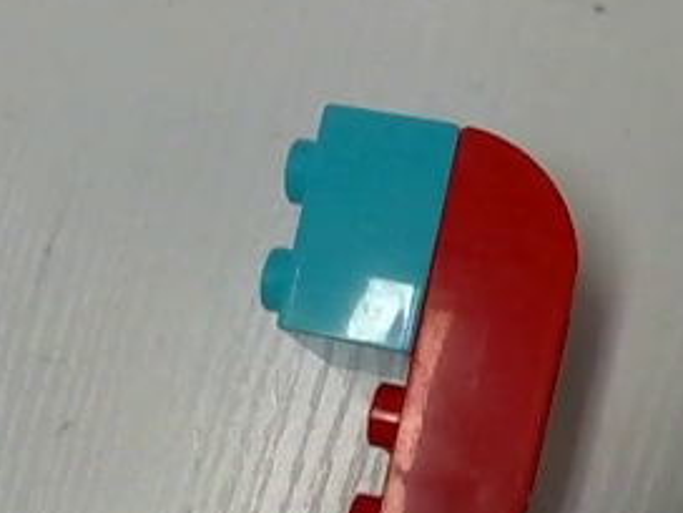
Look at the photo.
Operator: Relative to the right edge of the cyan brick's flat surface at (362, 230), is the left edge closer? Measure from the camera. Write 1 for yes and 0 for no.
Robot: 0
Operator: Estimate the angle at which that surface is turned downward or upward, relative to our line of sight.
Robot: up by 17°
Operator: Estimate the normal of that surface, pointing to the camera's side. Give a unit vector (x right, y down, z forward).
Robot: x=-0.24, y=-0.27, z=-0.93
